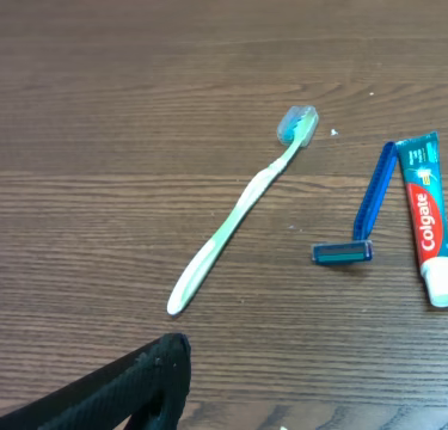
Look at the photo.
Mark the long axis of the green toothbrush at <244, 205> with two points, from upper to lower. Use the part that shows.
<316, 109> and <166, 312>
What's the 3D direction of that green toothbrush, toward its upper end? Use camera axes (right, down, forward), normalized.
(0.54, -0.75, 0.38)
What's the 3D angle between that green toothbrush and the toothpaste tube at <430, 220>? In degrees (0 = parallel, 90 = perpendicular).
24 degrees
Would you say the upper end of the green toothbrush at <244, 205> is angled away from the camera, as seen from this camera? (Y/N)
Y
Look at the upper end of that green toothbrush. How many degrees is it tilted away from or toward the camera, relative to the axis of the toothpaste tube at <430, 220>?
toward by 14 degrees
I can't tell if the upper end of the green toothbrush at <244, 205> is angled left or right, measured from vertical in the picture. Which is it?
right
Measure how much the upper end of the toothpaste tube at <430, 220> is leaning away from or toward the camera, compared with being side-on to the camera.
away by 40 degrees
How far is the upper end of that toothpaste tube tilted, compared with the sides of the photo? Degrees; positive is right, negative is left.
-9
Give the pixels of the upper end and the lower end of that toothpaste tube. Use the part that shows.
<416, 135> and <444, 307>
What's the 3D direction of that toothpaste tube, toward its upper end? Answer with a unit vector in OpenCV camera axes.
(0.19, -0.77, 0.60)
